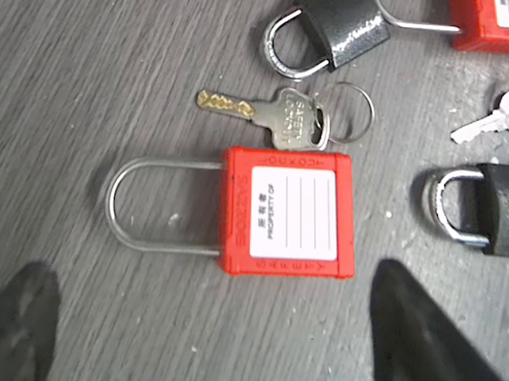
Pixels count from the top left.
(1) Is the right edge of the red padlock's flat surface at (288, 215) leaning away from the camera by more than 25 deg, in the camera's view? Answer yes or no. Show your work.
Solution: Normal (right, down, forward): [0.22, 0.01, -0.97]
Result: no
